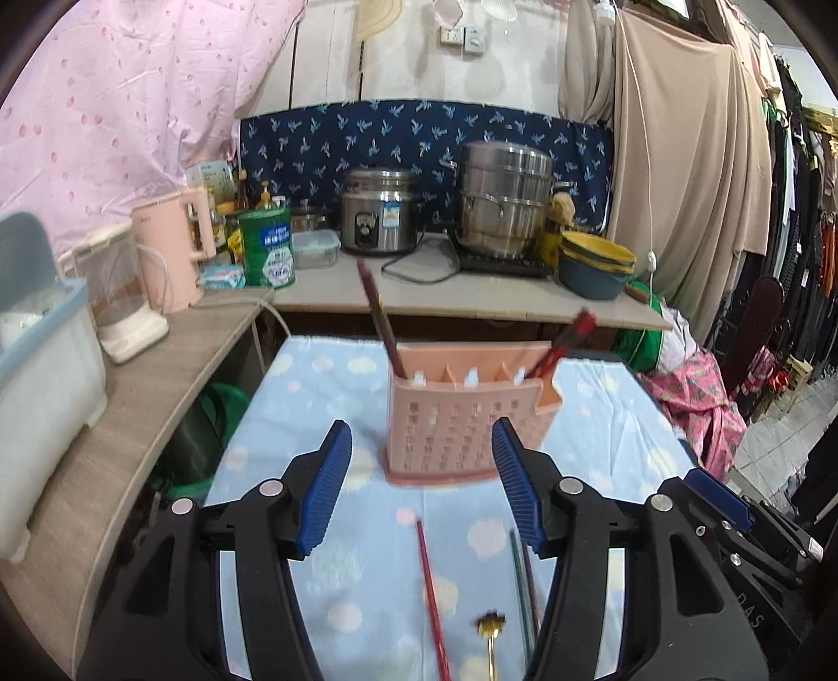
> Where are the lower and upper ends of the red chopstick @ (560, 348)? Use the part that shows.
(528, 381) and (592, 314)
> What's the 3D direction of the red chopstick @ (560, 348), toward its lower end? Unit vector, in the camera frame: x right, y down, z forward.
(-0.53, 0.70, 0.48)
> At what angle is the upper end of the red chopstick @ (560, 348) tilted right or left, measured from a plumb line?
24° right
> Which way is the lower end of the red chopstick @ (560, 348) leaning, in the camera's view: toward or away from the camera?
Away
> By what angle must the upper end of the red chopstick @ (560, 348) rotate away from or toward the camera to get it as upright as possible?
Turn it 15° toward the camera
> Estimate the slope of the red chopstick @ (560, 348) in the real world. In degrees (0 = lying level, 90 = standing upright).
63°
